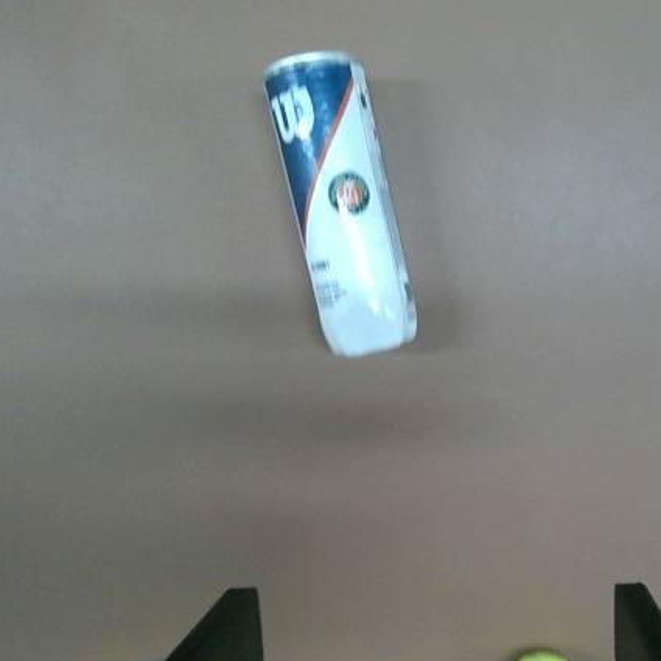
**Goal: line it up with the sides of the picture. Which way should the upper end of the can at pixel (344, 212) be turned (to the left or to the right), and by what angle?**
Turn it 13 degrees right.

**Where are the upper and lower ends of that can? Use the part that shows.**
(308, 52) and (376, 352)

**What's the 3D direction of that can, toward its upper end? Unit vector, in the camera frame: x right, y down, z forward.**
x=-0.23, y=-0.96, z=-0.16

